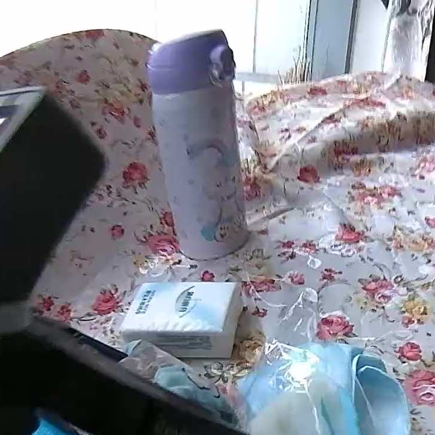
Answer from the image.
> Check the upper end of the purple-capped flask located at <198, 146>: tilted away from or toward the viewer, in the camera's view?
Toward the viewer
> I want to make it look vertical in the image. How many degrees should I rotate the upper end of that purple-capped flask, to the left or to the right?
Turn it to the right by 7 degrees
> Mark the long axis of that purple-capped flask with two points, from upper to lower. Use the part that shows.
<187, 34> and <216, 259>
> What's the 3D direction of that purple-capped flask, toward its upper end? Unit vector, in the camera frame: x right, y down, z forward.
(-0.16, -0.85, -0.50)
